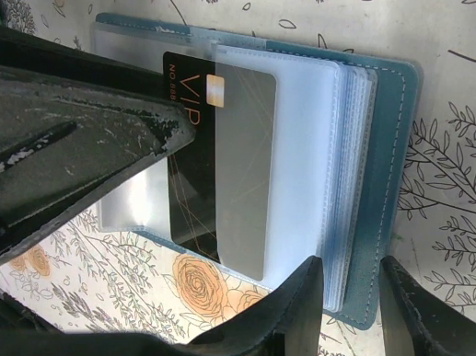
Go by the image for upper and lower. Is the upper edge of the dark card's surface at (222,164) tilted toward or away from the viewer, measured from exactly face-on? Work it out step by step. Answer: Normal (right, down, forward): (-0.63, 0.25, -0.74)
Result: toward the viewer
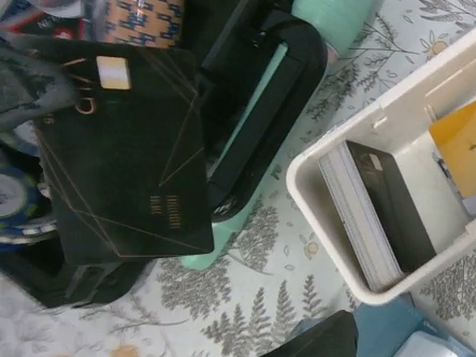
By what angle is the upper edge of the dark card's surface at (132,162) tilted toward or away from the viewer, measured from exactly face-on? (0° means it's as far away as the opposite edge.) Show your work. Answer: Normal (right, down, forward): (0.10, 0.16, -0.98)
Result: toward the viewer by 8°
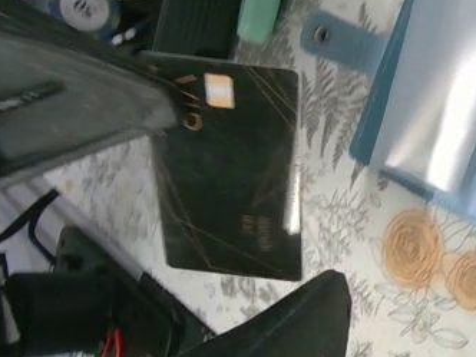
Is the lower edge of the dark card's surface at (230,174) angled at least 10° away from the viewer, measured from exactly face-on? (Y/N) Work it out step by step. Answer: Normal (right, down, forward): (-0.35, 0.38, -0.85)
Result: Y
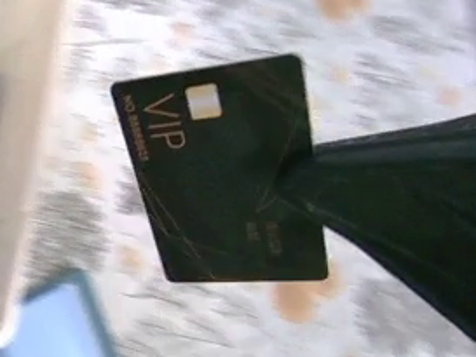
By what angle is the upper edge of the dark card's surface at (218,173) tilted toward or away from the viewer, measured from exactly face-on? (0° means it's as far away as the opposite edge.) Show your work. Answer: Normal (right, down, forward): (-0.05, 0.51, -0.86)
Result: toward the viewer by 30°
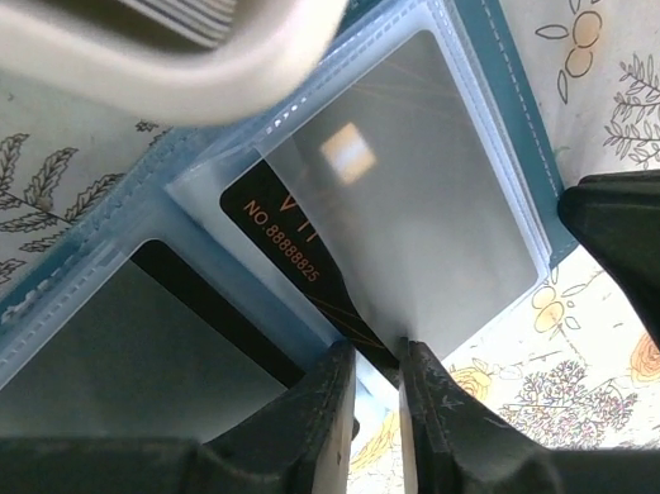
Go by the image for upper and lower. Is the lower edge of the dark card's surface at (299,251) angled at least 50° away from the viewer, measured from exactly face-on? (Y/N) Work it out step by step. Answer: Normal (right, down, forward): (0.36, 0.42, -0.83)
Result: N
